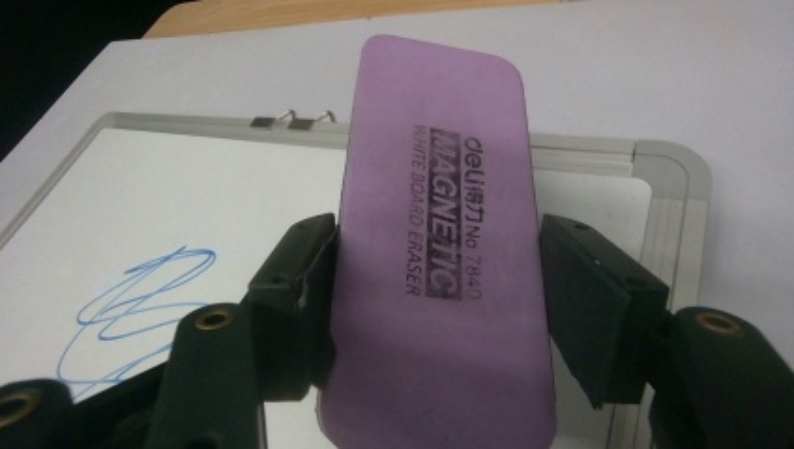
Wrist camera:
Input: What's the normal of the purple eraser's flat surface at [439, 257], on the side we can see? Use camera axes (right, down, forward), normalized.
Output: x=0.10, y=-0.37, z=-0.92
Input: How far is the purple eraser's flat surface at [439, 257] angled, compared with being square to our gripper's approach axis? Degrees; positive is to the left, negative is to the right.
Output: -7
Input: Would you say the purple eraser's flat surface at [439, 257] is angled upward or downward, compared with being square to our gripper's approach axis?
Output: up
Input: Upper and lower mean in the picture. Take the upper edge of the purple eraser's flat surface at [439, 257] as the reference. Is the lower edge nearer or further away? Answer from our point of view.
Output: nearer
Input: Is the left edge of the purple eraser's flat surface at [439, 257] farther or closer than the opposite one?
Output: closer
